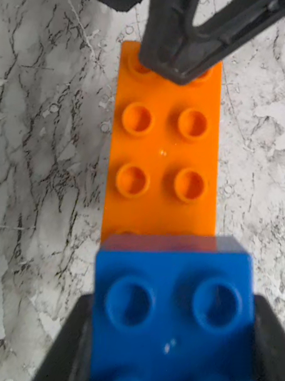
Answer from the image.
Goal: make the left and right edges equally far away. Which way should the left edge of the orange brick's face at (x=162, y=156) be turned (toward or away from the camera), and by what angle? 0°.
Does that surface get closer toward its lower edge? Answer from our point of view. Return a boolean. True
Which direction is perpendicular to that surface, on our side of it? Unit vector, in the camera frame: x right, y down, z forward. (-0.05, -0.14, -0.99)
